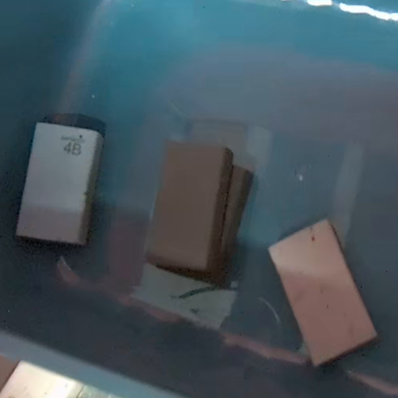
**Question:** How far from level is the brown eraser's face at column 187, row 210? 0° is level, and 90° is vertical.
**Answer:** 0 deg

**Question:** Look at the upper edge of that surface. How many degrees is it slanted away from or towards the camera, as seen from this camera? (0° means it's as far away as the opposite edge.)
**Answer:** 15 deg away

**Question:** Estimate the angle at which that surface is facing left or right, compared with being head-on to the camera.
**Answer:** 24 deg left

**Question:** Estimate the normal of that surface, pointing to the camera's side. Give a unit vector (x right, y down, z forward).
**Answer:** x=-0.38, y=-0.25, z=-0.89

